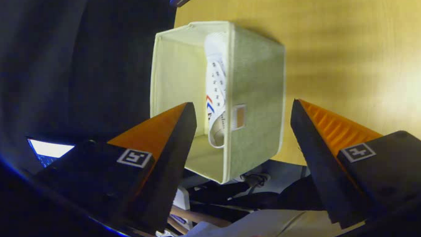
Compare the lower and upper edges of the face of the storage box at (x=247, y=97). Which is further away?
lower
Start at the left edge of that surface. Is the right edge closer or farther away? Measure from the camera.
farther away
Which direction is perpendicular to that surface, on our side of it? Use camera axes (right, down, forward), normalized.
x=0.72, y=0.22, z=-0.66
